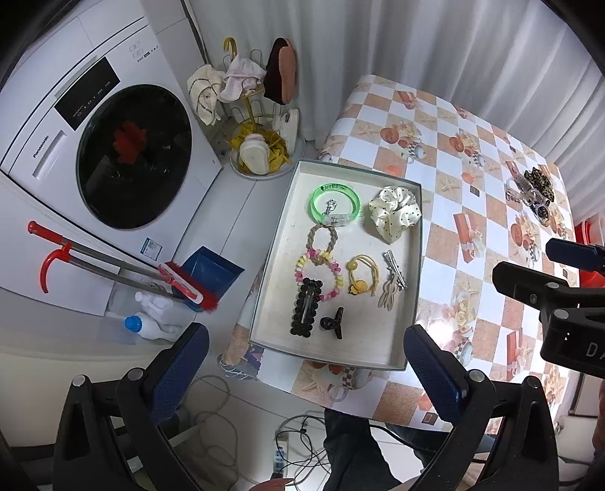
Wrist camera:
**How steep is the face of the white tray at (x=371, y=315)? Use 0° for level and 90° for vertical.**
1 deg.

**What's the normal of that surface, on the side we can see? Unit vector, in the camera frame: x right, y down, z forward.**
(-0.06, -0.34, -0.94)

